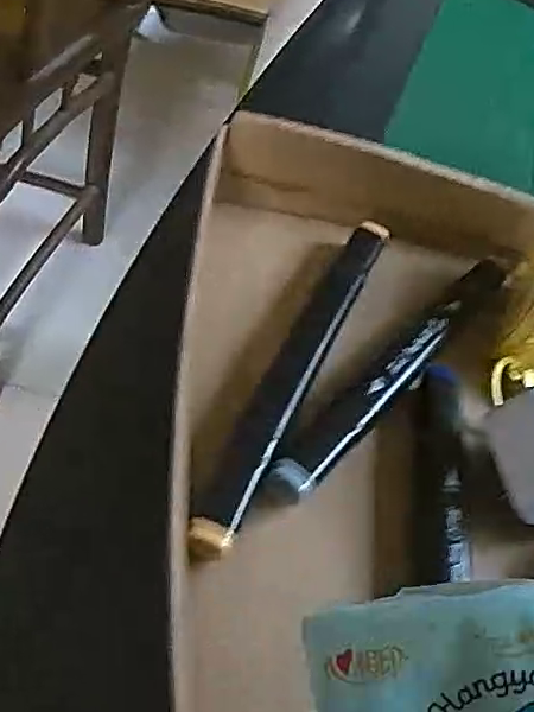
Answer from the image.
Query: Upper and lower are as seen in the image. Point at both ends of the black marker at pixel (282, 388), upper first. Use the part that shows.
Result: (377, 224) and (197, 558)
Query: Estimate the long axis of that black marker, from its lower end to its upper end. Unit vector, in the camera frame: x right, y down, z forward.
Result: (0.39, -0.68, 0.61)
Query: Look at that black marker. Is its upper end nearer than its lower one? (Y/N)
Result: N
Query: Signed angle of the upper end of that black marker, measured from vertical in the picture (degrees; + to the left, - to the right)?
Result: -28
